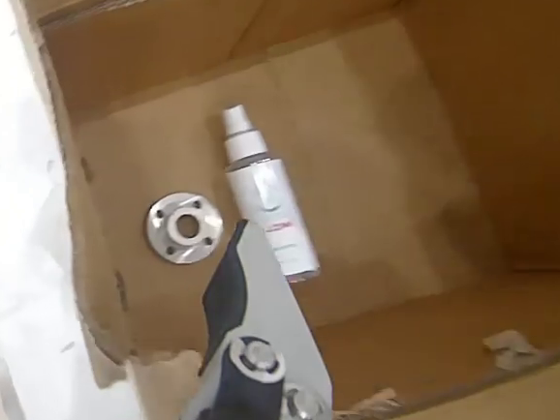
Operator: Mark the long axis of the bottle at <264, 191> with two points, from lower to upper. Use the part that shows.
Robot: <303, 279> and <226, 108>
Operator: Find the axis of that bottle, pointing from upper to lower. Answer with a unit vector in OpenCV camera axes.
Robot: (0.37, 0.92, -0.12)
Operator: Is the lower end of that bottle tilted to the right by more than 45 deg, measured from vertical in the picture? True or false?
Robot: false
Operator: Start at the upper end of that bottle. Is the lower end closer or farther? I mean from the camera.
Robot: closer
